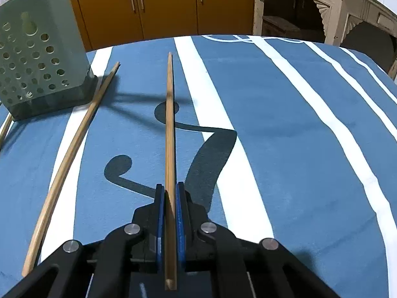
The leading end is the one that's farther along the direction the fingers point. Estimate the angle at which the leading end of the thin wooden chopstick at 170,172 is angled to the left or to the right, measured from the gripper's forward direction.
0 degrees
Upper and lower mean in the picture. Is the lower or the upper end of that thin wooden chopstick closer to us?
lower
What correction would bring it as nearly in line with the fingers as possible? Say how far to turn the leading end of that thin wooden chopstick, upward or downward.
turn it down by 34 degrees
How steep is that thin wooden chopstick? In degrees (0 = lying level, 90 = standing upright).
1 degree
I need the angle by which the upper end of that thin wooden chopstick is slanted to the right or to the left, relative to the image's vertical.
0 degrees
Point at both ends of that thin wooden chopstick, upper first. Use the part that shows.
169,52 and 170,290
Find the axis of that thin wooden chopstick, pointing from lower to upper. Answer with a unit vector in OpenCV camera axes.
x=-0.09, y=-0.78, z=0.61
